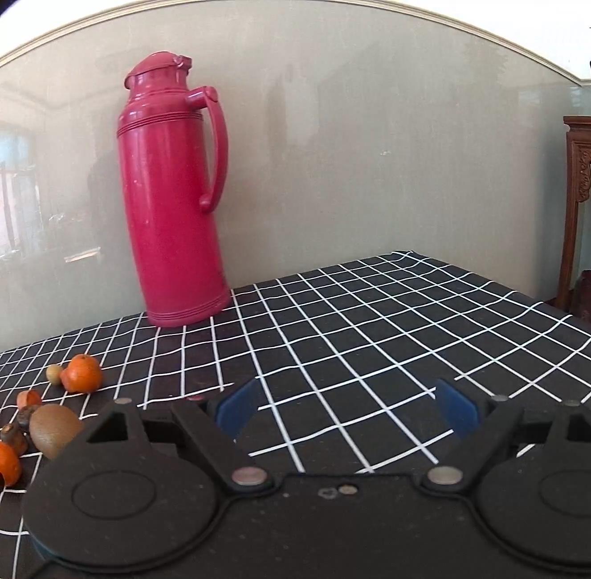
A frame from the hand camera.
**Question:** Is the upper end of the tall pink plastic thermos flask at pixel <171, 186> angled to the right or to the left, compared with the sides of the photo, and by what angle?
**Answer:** 2 degrees left

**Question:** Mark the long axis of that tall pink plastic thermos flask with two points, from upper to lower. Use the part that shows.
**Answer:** <177, 50> and <187, 324>

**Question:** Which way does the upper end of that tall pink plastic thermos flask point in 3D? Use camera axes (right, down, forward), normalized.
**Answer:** x=-0.06, y=-0.96, z=-0.28

